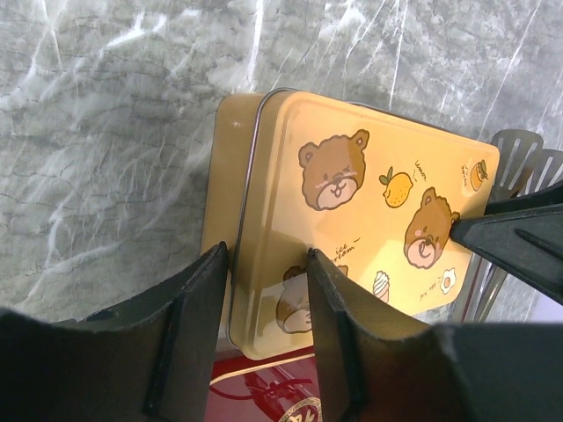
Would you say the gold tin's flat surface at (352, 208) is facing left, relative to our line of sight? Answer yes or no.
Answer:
No
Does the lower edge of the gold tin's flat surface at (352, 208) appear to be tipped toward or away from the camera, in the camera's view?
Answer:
Away
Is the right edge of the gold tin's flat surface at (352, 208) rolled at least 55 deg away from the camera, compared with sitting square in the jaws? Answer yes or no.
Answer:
No
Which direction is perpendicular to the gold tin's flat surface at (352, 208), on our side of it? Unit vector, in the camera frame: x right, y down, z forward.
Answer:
x=0.57, y=0.25, z=-0.78
